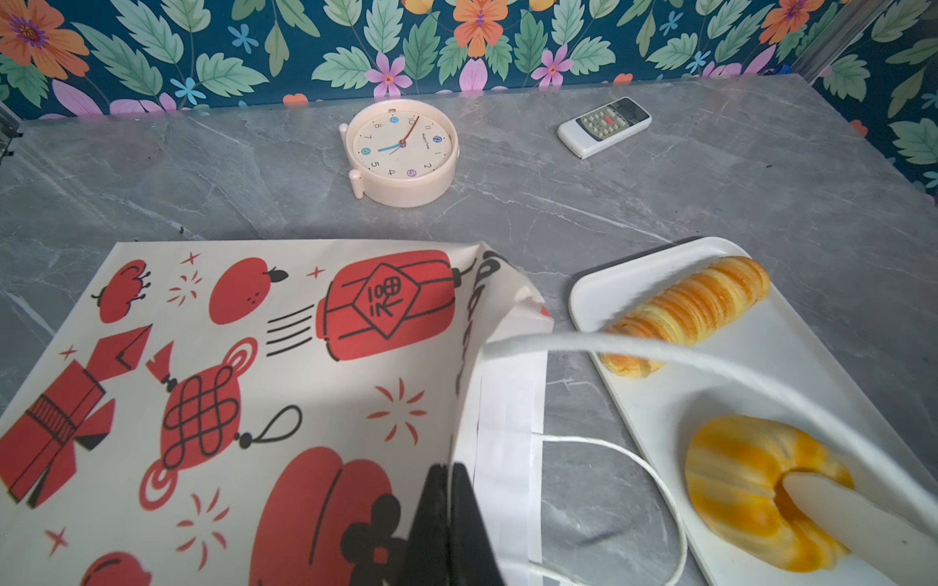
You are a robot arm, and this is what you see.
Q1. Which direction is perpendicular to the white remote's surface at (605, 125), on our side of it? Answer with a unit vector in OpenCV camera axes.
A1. (0.12, -0.44, -0.89)

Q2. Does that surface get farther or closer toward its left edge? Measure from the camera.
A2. Closer.

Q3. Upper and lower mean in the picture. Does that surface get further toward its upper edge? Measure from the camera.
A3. Yes.

